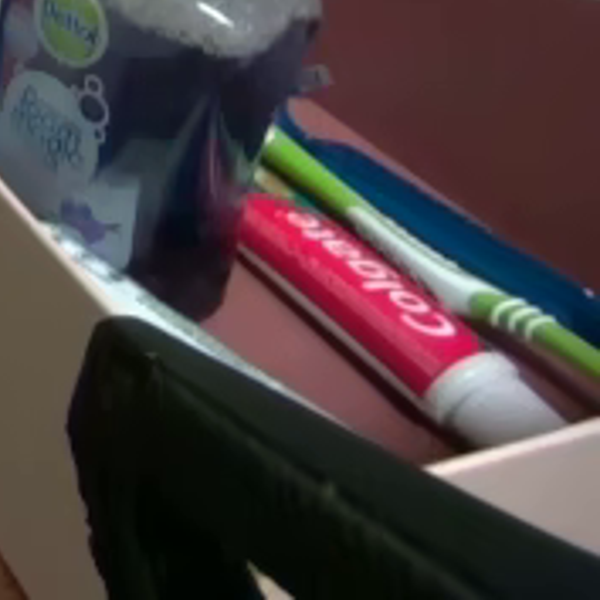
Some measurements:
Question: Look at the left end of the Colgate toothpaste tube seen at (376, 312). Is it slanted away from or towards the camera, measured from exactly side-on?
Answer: Away

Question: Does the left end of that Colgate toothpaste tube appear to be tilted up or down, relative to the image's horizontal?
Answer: Up

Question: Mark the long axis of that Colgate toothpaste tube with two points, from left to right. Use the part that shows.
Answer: (245, 201) and (534, 443)

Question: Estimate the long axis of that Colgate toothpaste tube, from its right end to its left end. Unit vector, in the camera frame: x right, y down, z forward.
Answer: (-0.61, -0.64, 0.46)

